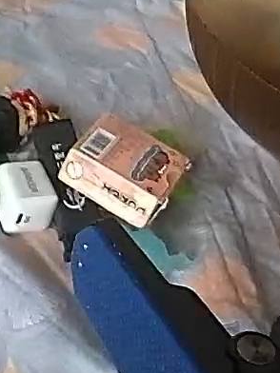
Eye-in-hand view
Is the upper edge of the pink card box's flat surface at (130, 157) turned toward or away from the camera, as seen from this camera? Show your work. Normal (right, down, forward): [0.31, -0.64, -0.70]
Result: away from the camera
